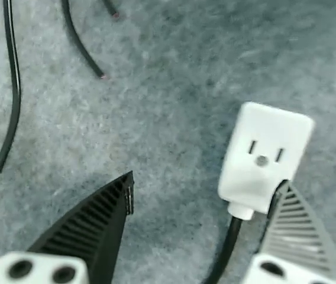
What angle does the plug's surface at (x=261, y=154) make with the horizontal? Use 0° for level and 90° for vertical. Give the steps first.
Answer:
Normal (right, down, forward): x=-0.26, y=0.02, z=-0.96
Up: x=-0.15, y=0.04, z=-0.99
Result: 7 deg
